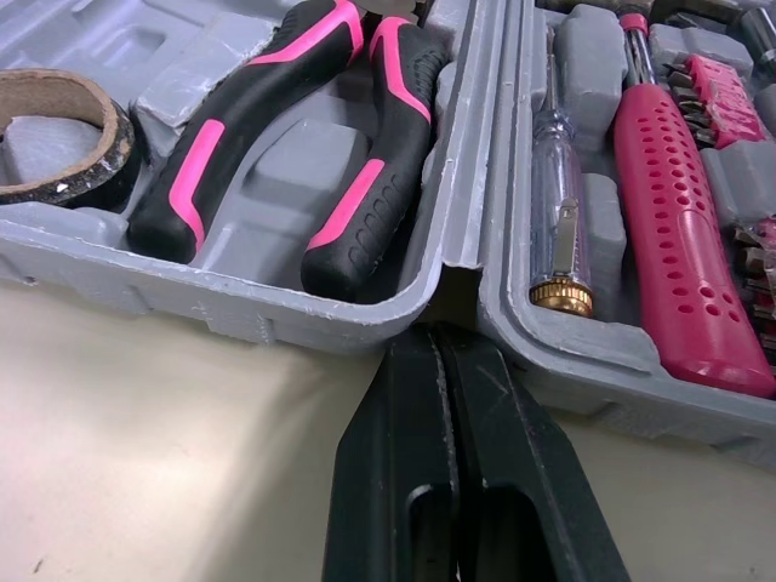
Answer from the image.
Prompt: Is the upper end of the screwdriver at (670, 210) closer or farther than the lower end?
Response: farther

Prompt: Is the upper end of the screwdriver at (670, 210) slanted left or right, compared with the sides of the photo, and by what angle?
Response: 14 deg left

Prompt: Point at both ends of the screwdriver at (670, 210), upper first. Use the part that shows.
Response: (621, 17) and (715, 401)

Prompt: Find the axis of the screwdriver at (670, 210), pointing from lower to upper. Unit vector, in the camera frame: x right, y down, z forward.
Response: (0.18, -0.79, 0.58)

